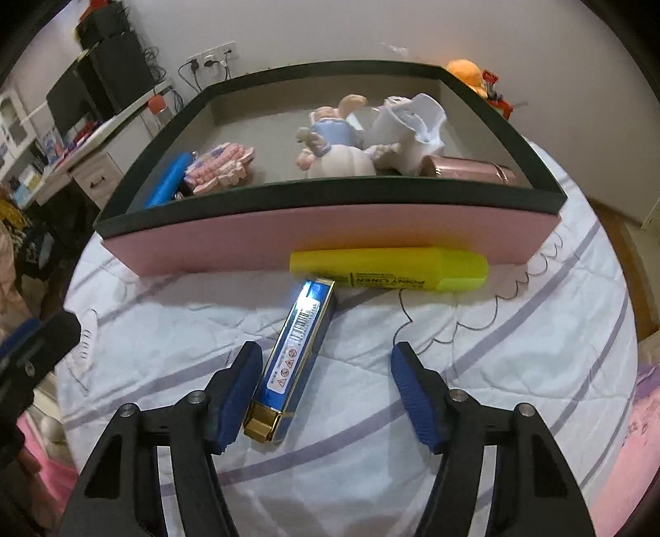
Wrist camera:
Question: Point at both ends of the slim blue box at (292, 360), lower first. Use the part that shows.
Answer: (258, 441) and (326, 278)

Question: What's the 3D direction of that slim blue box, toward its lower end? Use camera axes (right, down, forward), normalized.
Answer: [-0.34, 0.81, -0.48]

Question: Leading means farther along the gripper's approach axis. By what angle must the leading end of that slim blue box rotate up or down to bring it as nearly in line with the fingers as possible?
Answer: turn it 49 deg down

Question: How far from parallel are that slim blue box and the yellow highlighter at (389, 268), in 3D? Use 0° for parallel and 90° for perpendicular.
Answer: 76 deg

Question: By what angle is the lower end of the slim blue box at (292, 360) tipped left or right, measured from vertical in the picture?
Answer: 22 deg left

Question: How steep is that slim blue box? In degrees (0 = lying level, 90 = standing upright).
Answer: 0 deg

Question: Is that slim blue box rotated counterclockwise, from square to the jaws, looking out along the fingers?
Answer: no

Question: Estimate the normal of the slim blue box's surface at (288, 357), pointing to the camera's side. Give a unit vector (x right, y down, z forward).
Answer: [-0.02, -0.52, -0.86]

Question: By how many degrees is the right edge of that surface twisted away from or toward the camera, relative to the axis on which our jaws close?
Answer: 2 deg toward the camera

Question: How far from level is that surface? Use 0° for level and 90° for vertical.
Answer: 4 deg

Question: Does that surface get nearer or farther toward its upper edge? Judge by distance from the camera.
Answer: farther

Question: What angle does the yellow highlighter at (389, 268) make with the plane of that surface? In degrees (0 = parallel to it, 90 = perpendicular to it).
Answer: 3 deg

